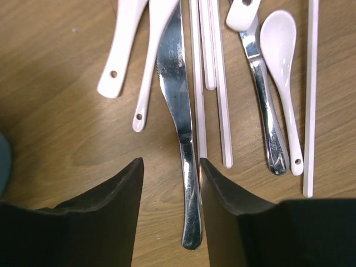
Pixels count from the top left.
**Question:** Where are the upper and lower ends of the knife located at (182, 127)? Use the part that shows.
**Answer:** (165, 3) and (198, 248)

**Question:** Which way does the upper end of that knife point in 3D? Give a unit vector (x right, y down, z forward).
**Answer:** (-0.14, -0.96, -0.24)

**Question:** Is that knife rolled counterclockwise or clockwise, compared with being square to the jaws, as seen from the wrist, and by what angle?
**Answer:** 9 degrees counterclockwise

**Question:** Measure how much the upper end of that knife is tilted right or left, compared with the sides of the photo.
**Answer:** 8 degrees left

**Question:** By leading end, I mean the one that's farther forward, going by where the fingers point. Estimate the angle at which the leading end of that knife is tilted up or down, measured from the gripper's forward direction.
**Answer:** 55 degrees up

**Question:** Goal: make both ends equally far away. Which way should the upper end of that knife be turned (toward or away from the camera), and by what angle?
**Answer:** turn it 17 degrees away from the camera

